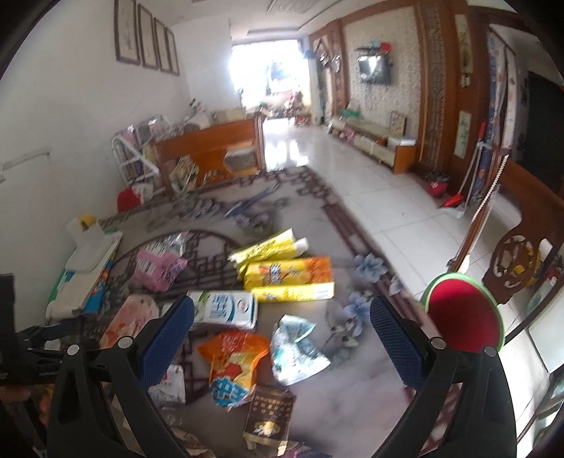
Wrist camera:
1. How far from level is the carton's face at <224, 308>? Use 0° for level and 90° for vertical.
3 degrees
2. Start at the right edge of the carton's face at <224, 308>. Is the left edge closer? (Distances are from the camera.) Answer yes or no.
No
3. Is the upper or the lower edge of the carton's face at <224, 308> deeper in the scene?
Upper
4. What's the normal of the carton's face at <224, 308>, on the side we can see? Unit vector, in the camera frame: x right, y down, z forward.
(-0.11, -0.74, -0.66)
